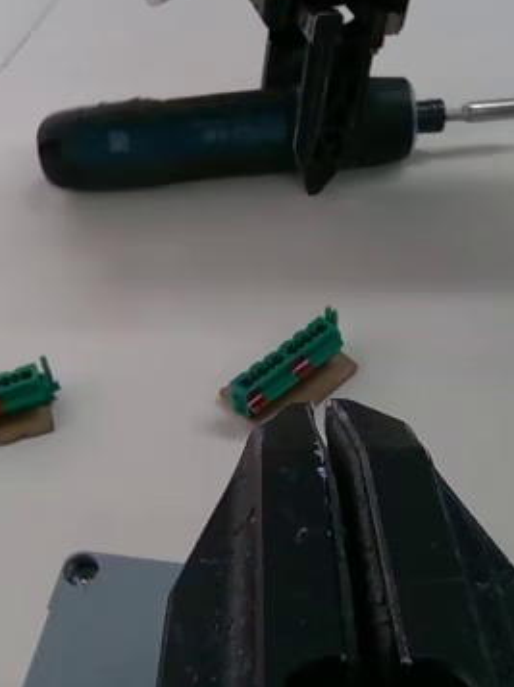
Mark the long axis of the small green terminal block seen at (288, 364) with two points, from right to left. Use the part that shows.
(345, 322) and (232, 407)
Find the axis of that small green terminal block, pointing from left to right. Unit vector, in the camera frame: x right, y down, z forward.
x=0.75, y=-0.54, z=0.38
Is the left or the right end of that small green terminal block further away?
The right end
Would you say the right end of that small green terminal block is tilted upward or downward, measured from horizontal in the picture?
Upward
